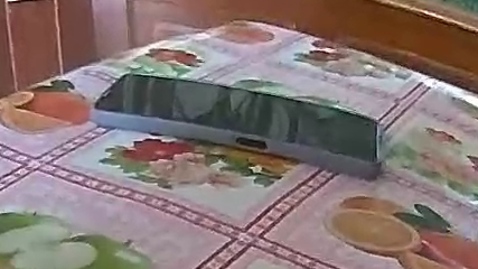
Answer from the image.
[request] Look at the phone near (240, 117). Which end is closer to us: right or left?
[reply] Right
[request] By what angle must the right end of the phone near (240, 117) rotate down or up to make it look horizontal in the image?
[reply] Turn it up by 12°
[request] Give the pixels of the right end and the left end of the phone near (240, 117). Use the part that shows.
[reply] (384, 155) and (93, 92)
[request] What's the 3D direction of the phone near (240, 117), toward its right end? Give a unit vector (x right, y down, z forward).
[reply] (0.97, 0.20, -0.16)
